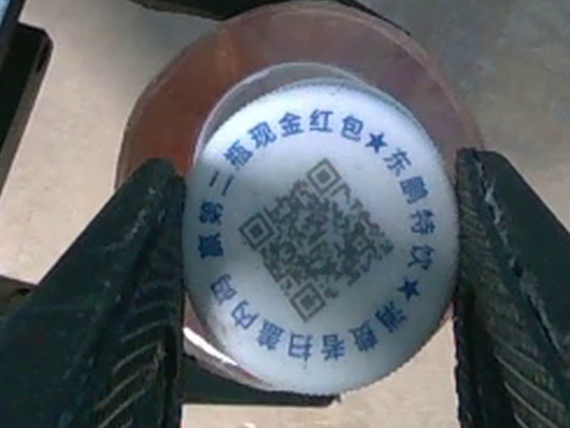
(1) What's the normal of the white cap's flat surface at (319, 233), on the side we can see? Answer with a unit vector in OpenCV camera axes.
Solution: (-0.01, 0.16, -0.99)
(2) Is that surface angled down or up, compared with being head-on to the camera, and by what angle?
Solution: down by 10 deg
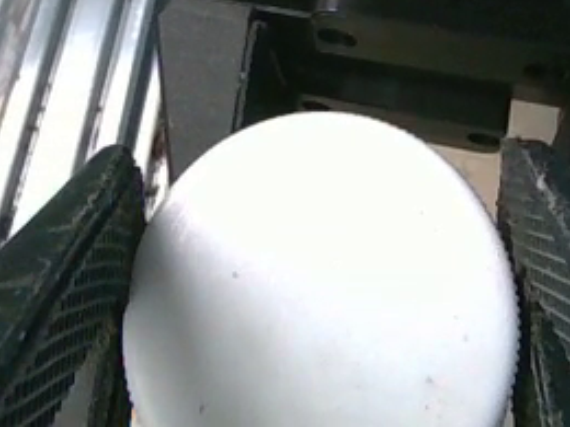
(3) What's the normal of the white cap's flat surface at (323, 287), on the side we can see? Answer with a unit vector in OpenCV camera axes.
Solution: (-0.12, -0.06, -0.99)
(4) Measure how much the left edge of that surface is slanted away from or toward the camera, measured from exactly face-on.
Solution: away from the camera by 4 deg
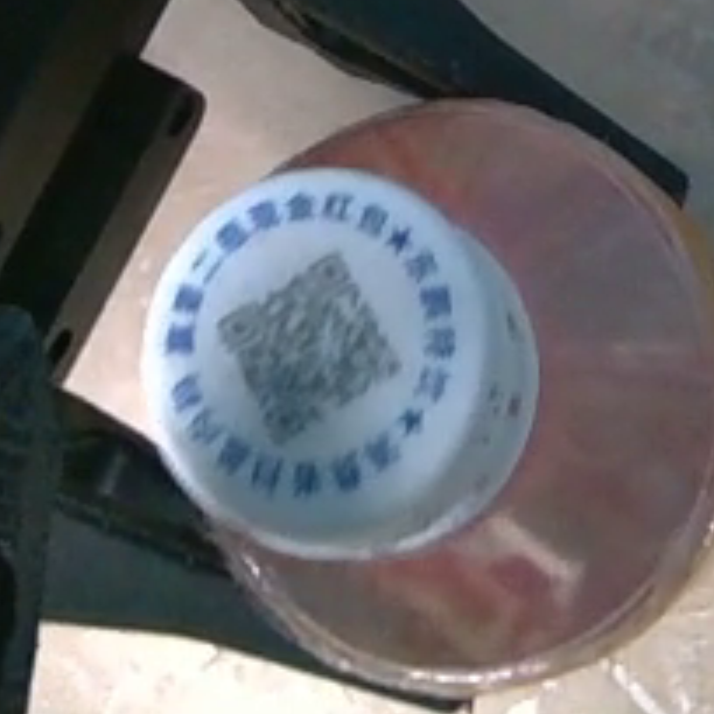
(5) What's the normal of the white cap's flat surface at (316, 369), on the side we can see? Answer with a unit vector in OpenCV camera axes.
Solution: (-0.24, -0.04, -0.97)
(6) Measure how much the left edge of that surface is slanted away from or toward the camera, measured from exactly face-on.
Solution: away from the camera by 15 deg
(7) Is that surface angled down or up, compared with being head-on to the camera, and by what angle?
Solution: up by 2 deg
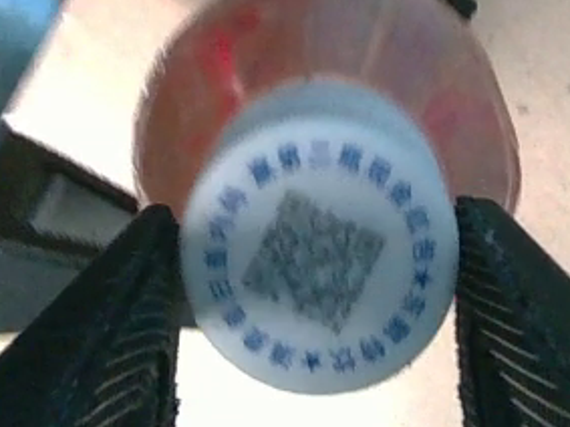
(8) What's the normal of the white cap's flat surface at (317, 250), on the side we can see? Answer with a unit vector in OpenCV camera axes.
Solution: (-0.06, 0.37, -0.93)
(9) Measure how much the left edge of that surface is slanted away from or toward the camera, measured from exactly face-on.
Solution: away from the camera by 1 deg
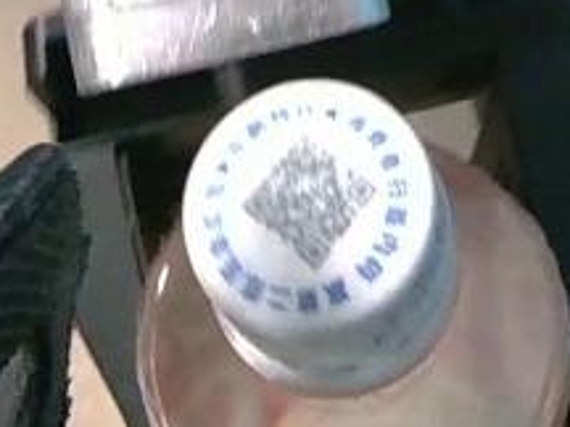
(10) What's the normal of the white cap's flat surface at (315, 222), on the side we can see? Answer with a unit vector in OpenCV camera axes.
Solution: (-0.07, -0.21, -0.98)
